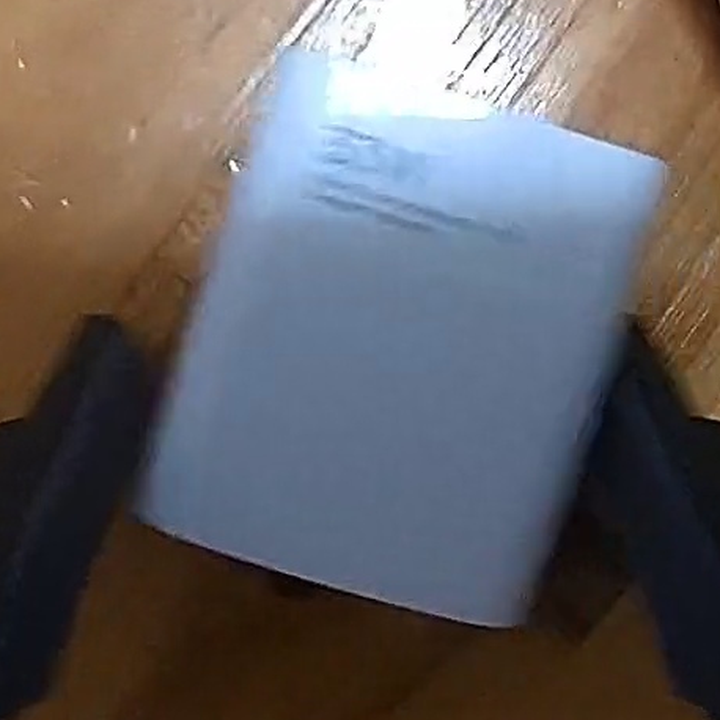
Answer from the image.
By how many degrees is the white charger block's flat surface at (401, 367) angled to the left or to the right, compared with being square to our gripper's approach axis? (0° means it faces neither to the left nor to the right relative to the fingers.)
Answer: 2 degrees left
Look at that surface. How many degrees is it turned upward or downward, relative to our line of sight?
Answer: 8 degrees down
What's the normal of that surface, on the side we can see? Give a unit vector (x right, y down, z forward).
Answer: [-0.02, 0.14, -0.99]
